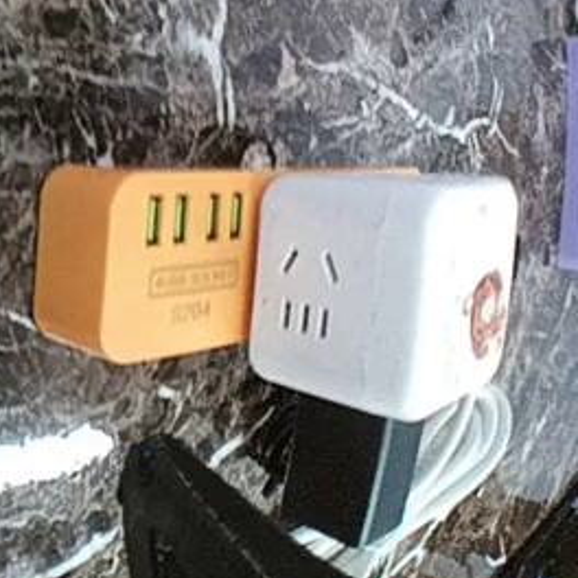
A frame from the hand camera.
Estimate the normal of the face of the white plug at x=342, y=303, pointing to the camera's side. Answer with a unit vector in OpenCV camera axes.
x=-0.64, y=0.09, z=-0.77
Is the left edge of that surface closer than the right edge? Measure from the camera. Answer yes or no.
No
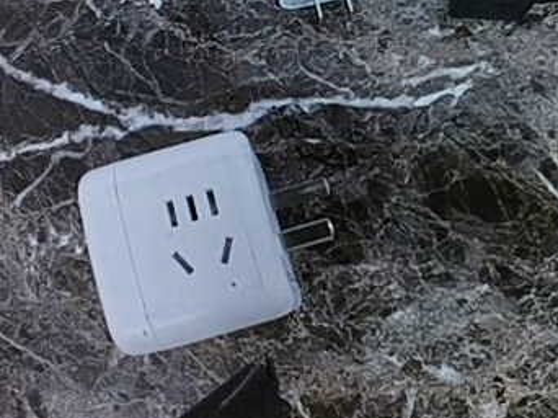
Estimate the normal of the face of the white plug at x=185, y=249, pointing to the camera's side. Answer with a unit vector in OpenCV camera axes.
x=-0.08, y=-0.14, z=-0.99
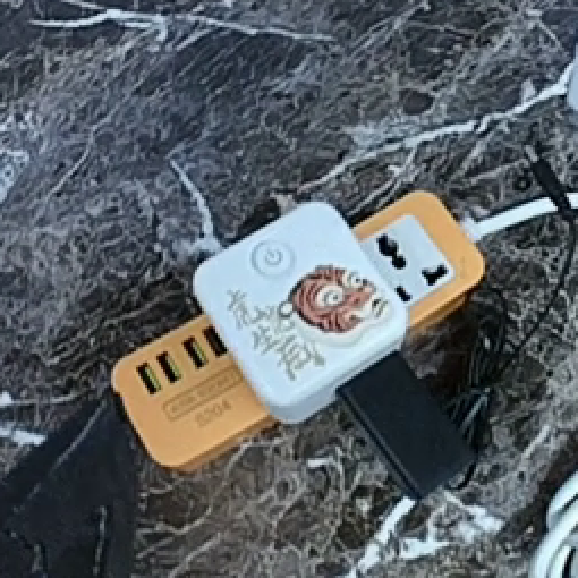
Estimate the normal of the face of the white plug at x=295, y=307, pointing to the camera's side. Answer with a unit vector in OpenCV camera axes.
x=-0.05, y=-0.28, z=-0.96
